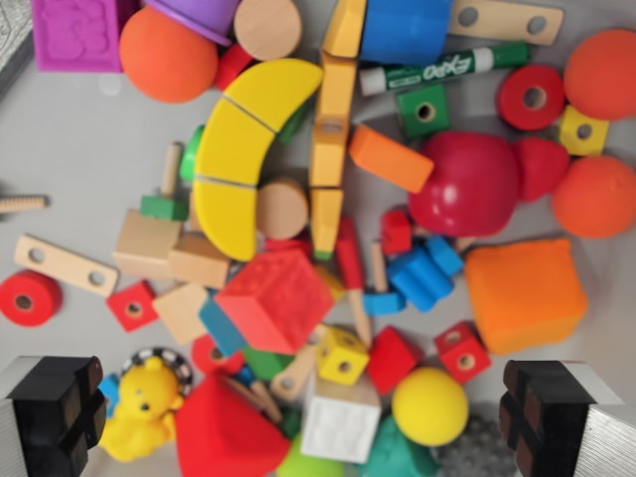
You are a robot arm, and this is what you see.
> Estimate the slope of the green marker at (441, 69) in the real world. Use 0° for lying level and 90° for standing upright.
0°
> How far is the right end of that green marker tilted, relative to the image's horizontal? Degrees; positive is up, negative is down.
12
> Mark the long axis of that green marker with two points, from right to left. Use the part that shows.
(528, 50) and (361, 85)
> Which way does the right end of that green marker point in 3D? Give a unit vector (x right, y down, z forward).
(0.98, -0.19, -0.06)
